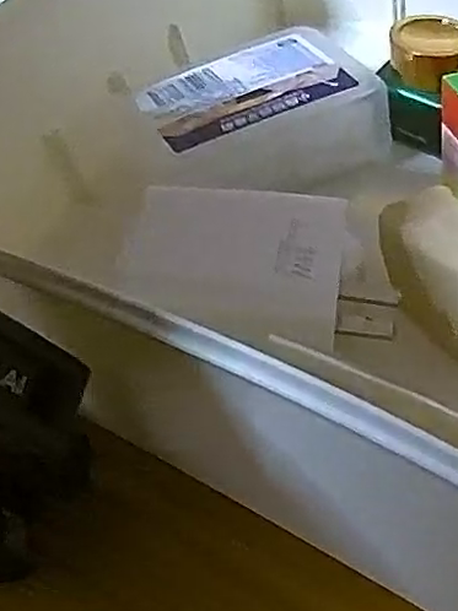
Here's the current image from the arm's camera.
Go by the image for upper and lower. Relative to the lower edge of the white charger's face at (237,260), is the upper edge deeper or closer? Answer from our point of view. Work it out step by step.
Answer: Normal (right, down, forward): x=-0.09, y=-0.66, z=-0.74
Result: Deeper
